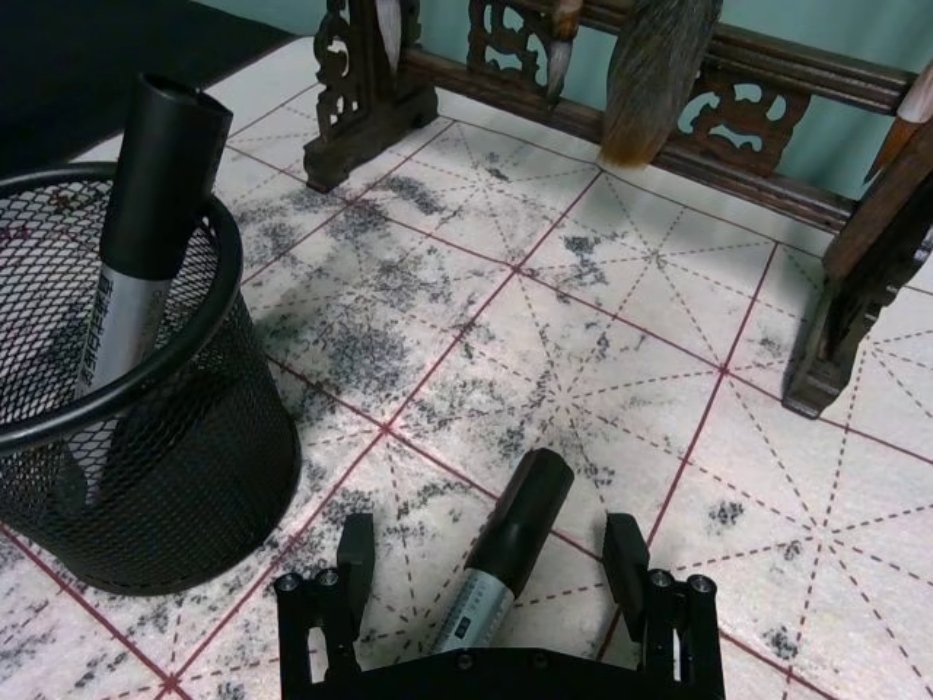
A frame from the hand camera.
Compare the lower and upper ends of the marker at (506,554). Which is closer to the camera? lower
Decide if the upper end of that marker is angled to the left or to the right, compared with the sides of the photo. right
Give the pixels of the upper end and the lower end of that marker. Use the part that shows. (554,452) and (452,665)
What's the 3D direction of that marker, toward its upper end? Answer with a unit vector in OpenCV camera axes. x=0.46, y=-0.72, z=0.52
